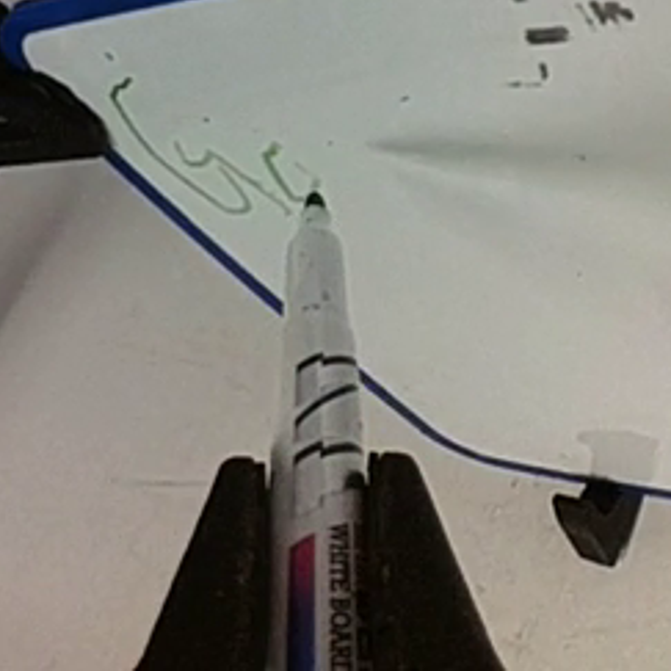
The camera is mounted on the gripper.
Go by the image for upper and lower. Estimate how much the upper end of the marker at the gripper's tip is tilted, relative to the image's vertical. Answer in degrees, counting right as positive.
0
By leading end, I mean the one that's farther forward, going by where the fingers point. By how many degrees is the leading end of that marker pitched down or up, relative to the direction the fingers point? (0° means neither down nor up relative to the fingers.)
10 deg down
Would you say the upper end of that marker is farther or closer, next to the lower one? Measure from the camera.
Farther
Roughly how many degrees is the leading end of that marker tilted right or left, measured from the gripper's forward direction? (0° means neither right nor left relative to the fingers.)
0 deg
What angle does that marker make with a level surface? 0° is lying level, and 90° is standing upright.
21 deg
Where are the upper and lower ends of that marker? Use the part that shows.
(318, 191) and (320, 670)
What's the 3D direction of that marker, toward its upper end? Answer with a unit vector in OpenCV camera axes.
[-0.02, -0.59, 0.81]
